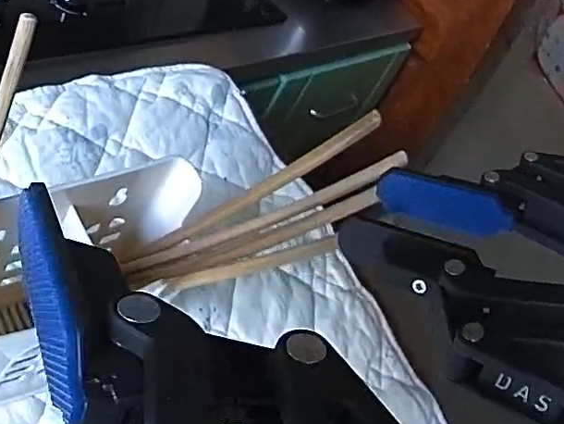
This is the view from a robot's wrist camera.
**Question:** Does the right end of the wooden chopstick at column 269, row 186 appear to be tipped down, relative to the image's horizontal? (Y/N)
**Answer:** N

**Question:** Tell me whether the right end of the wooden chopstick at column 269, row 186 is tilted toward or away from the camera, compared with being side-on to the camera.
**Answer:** Toward the camera

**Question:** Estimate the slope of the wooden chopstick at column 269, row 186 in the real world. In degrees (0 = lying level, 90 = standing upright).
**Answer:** 56°

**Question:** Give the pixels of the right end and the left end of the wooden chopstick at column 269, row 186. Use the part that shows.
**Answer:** column 380, row 115 and column 152, row 249

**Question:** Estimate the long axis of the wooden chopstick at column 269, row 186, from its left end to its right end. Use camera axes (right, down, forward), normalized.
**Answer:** (0.86, -0.44, -0.24)

